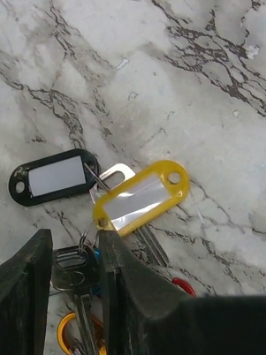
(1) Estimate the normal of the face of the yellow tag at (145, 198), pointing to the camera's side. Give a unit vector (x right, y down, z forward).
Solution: [-0.09, -0.17, -0.98]
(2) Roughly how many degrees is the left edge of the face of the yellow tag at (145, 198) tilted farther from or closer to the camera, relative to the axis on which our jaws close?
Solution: farther by 13 degrees
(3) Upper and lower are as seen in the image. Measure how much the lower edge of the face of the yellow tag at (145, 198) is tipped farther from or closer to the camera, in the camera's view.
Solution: closer by 6 degrees
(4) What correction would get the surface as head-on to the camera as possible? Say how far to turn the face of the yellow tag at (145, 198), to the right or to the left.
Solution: turn it right by 3 degrees
